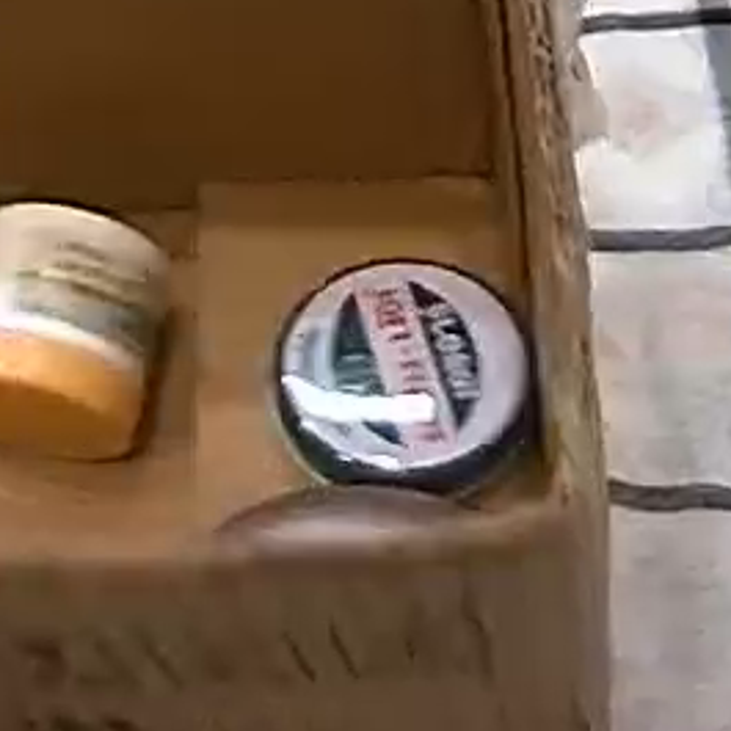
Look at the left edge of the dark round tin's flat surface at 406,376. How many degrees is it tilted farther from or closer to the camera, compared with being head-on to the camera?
1° closer to the camera

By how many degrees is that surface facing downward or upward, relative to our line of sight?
25° upward

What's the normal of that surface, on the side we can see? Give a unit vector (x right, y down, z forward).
x=-0.01, y=-0.43, z=-0.90

